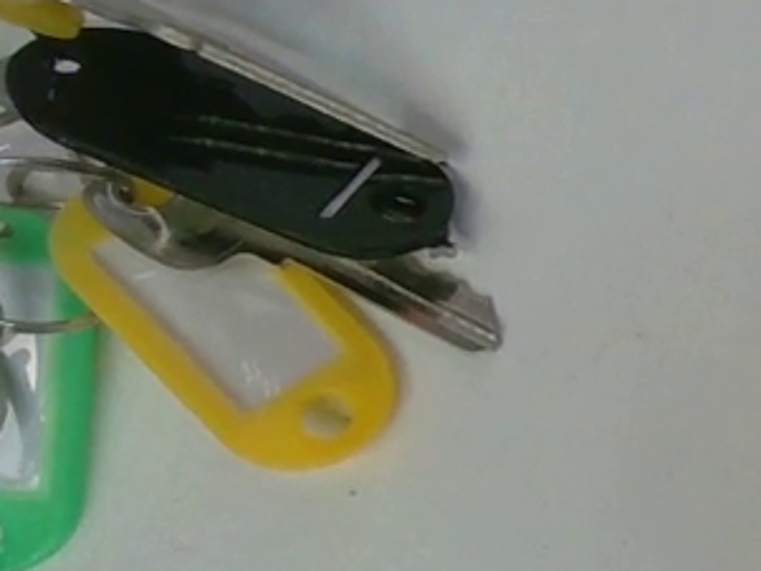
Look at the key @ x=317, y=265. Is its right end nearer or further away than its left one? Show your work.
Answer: Ends: right x=508, y=317; left x=81, y=201
Axis, left to right (right, down, forward): x=0.91, y=0.24, z=-0.32
Result: Nearer.
